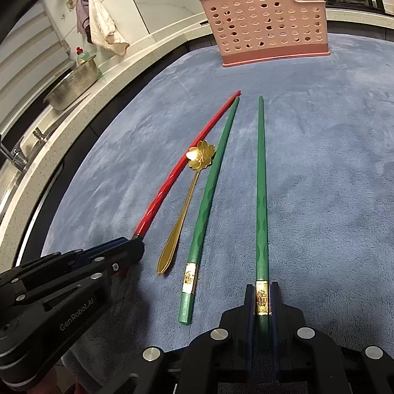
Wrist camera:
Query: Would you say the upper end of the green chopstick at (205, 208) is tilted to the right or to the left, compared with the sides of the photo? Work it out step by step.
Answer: Ends: upper (238, 97); lower (183, 323)
Result: right
